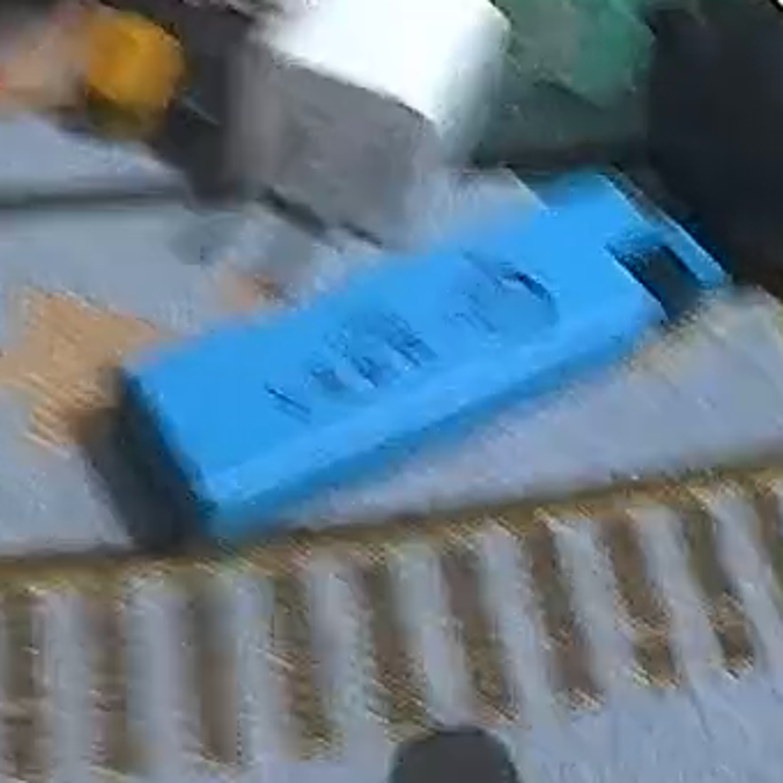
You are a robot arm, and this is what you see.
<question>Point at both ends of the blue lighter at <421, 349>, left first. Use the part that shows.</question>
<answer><137, 465> and <700, 223></answer>
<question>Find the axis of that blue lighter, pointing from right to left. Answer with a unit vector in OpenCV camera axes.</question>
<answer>(-0.84, 0.36, -0.40)</answer>
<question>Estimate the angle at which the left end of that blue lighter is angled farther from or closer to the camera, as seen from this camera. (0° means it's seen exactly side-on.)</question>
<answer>27° closer to the camera</answer>
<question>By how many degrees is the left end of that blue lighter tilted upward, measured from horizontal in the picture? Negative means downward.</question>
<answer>-23</answer>
